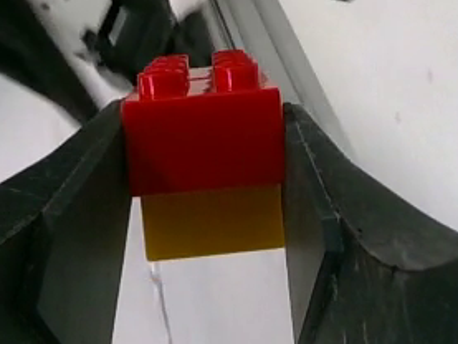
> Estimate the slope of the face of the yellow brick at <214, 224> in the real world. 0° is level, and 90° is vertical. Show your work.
Normal (right, down, forward): x=0.04, y=0.46, z=-0.89
Up: x=-0.62, y=-0.34, z=-0.71
Result: 63 degrees
